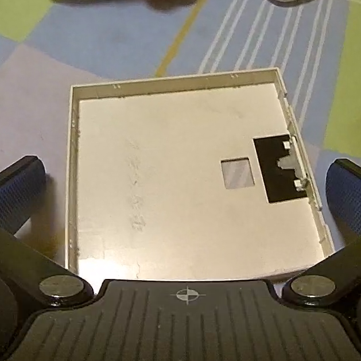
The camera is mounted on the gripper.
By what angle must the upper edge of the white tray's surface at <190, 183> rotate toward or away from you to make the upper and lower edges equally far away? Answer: turn it toward me by 25 degrees
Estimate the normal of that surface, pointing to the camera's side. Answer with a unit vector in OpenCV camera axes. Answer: [-0.01, -0.42, -0.91]
